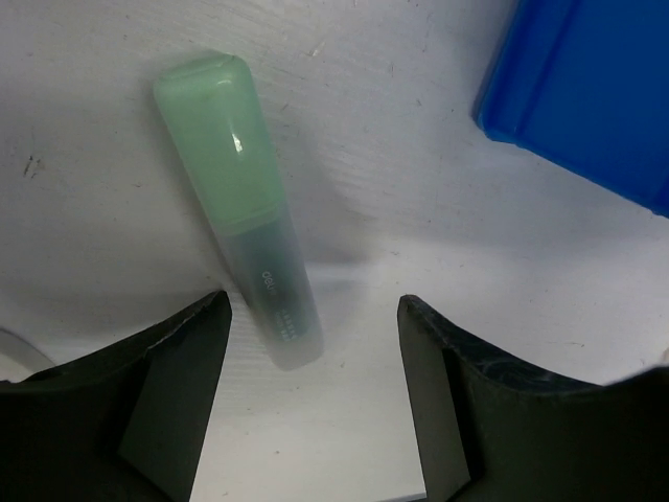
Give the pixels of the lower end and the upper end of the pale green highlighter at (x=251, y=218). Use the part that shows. (x=306, y=363) and (x=192, y=57)
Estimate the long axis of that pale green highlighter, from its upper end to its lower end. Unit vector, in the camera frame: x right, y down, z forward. (0.15, 0.72, 0.67)
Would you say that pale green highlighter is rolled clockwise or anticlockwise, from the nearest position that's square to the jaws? anticlockwise
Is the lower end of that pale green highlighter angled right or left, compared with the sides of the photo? right
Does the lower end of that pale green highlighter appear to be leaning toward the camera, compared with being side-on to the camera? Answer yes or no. no
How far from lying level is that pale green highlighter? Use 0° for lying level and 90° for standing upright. 5°
